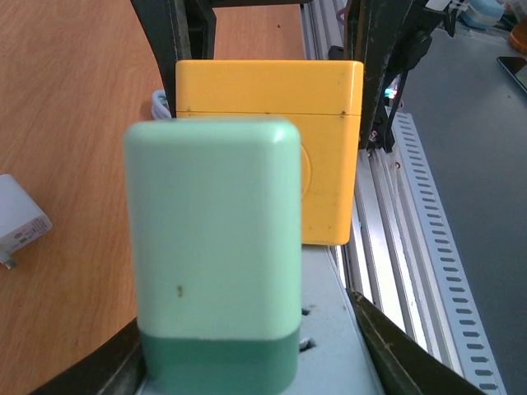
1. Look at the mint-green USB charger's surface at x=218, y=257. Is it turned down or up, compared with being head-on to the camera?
Down
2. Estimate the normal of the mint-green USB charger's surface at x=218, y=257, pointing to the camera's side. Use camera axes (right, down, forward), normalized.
x=-0.03, y=0.17, z=-0.98
